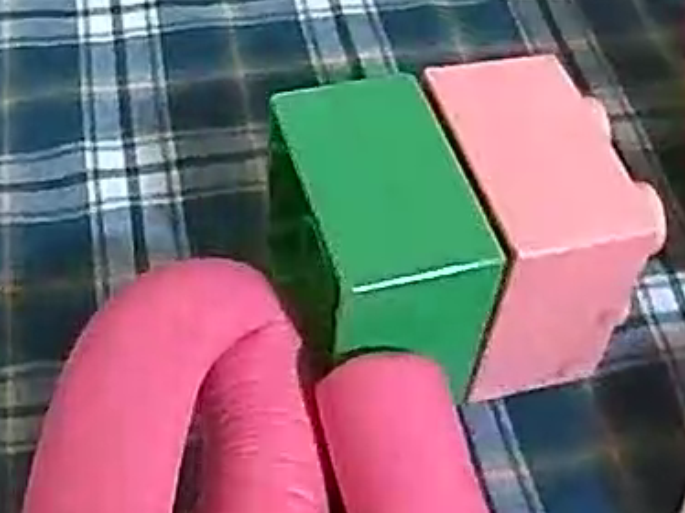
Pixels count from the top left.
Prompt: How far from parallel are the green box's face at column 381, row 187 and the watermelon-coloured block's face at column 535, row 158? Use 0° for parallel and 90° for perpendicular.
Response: 1°

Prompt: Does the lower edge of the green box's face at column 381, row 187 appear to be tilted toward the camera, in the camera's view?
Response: Yes

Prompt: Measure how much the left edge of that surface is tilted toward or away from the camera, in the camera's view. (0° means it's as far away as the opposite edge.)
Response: Toward by 8°

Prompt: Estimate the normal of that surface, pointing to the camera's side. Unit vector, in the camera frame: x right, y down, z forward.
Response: [0.09, -0.60, -0.79]

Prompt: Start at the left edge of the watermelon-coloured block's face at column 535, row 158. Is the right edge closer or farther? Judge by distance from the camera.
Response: Farther

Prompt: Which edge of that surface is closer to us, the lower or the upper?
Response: Lower

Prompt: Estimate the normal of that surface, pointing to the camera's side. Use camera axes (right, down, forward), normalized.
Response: [0.11, -0.60, -0.79]

